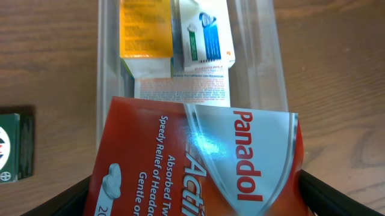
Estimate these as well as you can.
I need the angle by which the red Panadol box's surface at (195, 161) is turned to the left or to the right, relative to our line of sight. 1° right
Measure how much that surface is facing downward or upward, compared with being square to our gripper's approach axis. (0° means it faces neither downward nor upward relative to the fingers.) 43° up
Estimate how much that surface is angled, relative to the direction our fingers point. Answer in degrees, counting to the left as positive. -1
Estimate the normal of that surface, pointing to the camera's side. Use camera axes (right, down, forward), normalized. [0.01, -0.29, -0.96]
